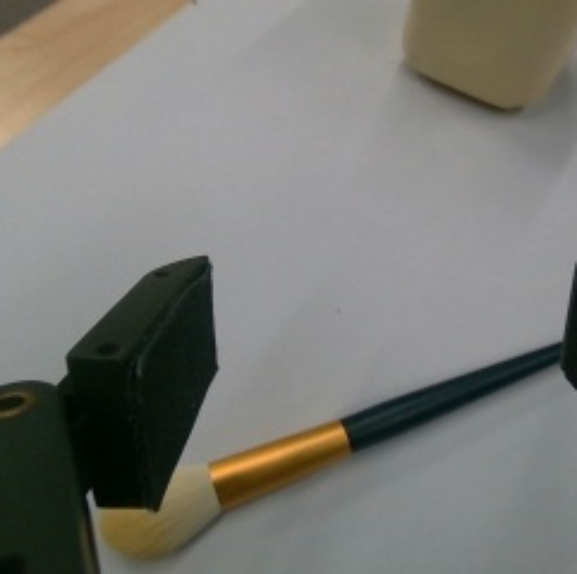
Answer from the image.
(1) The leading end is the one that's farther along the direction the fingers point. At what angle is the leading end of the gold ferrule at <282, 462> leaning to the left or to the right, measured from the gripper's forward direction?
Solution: To the right by 70 degrees
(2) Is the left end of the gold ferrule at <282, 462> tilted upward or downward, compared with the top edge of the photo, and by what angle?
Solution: Downward by 21 degrees
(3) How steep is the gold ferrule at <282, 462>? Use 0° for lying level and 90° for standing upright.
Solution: 2 degrees
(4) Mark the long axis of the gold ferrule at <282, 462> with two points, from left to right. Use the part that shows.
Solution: <214, 489> and <347, 437>
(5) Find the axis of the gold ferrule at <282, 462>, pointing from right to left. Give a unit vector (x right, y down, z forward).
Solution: [-0.94, 0.29, -0.17]
